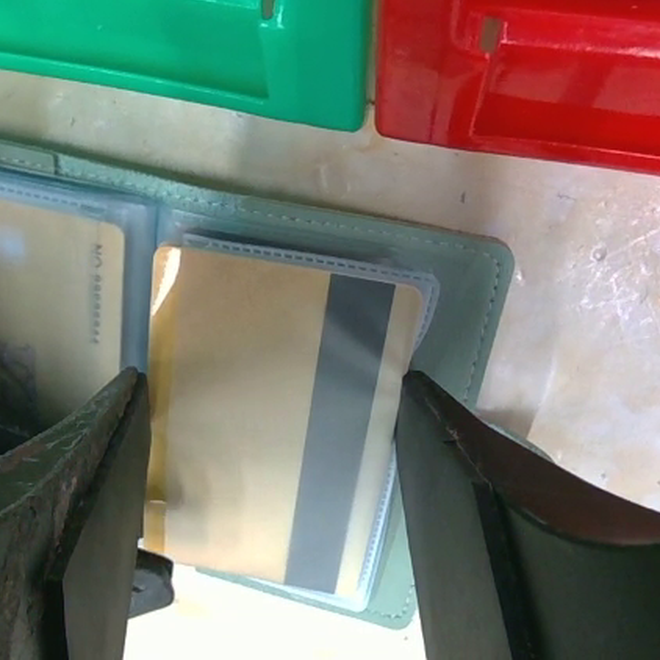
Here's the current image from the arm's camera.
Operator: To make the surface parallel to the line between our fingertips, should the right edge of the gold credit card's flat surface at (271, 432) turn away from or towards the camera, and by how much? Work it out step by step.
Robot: Normal (right, down, forward): (-0.11, 0.43, -0.89)
Line between the fingertips: (1.00, 0.00, 0.05)
Result: turn it away from the camera by 9°
